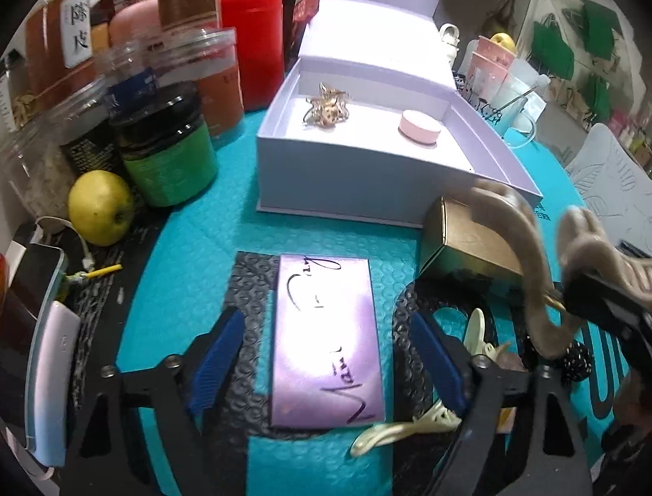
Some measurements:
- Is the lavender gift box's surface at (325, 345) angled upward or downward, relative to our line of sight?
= Up
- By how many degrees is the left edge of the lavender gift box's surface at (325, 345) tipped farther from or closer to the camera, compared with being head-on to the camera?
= 8 degrees closer
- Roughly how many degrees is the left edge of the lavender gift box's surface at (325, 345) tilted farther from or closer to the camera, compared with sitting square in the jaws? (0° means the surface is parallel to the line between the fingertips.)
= 7 degrees closer
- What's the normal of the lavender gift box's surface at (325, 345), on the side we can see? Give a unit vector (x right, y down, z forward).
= x=0.13, y=-0.55, z=-0.82
